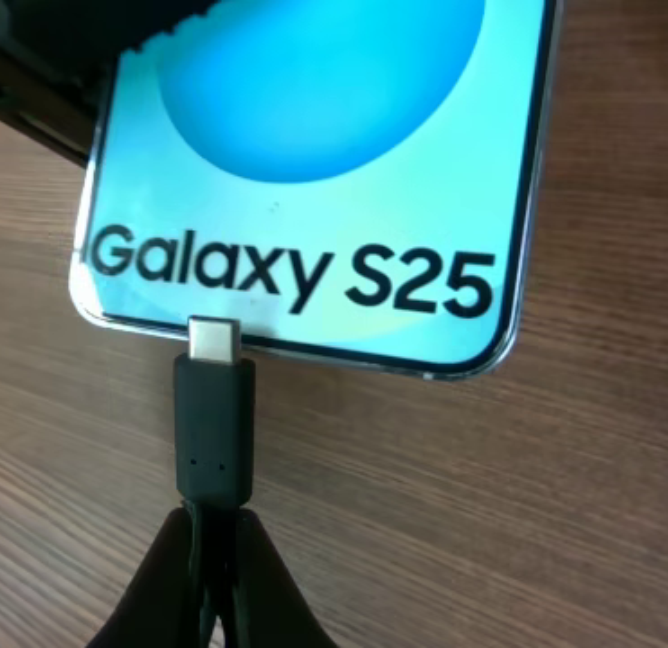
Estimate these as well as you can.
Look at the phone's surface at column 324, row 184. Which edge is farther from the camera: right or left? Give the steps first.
Normal (right, down, forward): x=-0.18, y=-0.08, z=-0.98
Result: Left.
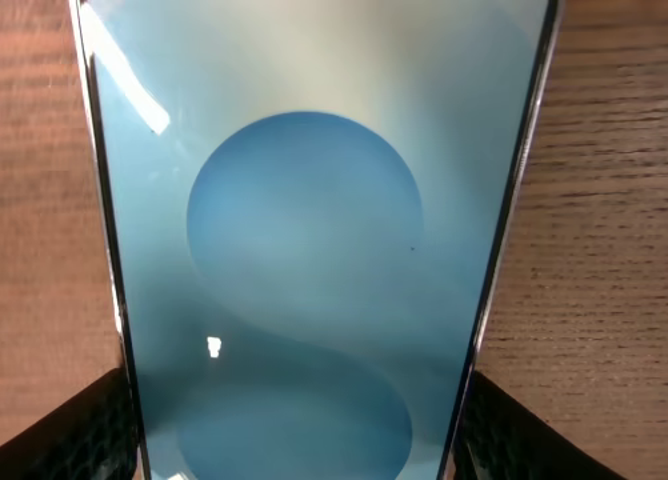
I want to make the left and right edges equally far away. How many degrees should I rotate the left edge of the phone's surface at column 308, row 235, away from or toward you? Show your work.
Normal (right, down, forward): x=0.08, y=0.32, z=-0.94
Result: Turn it away from me by 1 degree.
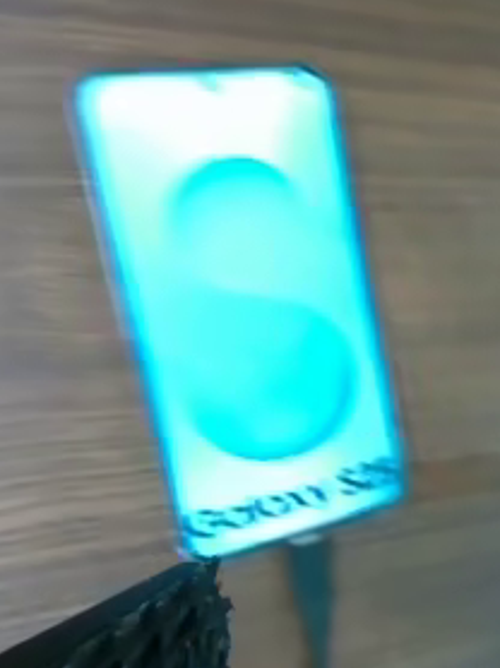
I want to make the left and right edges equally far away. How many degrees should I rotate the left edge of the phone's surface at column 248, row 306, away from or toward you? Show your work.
Normal (right, down, forward): x=0.12, y=0.04, z=-0.99
Result: Turn it away from me by 7 degrees.
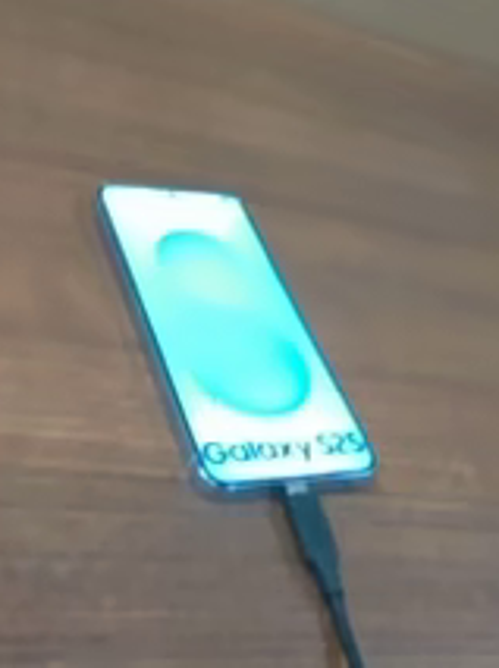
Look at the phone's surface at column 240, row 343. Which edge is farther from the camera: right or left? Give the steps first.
Normal (right, down, forward): x=0.38, y=-0.67, z=-0.63
Result: Right.
